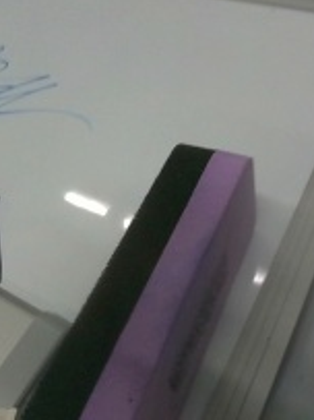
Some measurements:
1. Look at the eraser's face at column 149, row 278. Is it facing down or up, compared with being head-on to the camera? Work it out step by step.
Normal (right, down, forward): x=-0.13, y=-0.56, z=-0.82
Result: up
